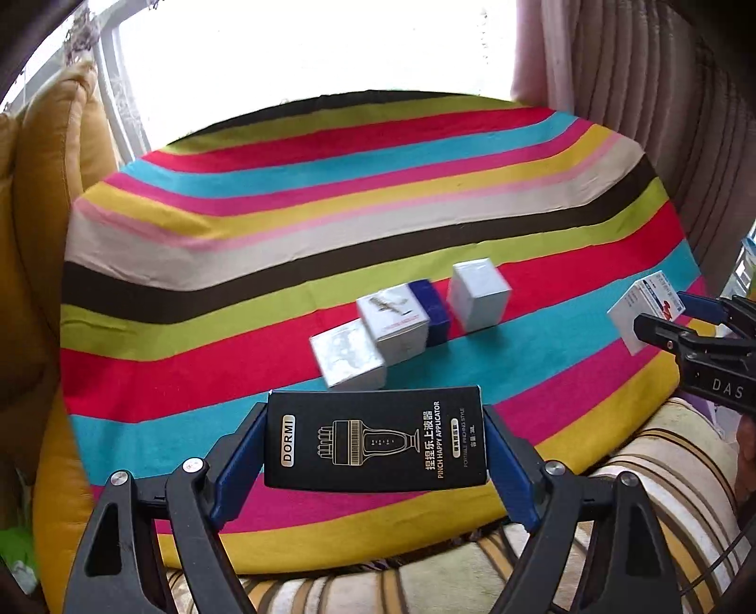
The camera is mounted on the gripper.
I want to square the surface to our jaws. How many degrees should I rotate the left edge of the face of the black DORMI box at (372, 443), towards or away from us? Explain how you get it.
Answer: Normal (right, down, forward): [-0.03, -0.52, -0.86]
Line between the fingertips: [1.00, 0.01, 0.03]
Result: turn it towards us by 3 deg
